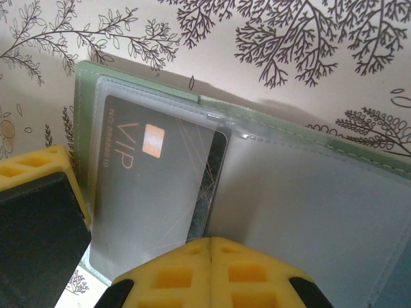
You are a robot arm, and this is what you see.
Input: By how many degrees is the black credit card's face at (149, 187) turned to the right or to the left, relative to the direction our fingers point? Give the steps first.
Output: Normal (right, down, forward): [-0.42, 0.20, -0.89]
Fingers: [0.00, -0.42, 0.91]
Result: 25° to the left
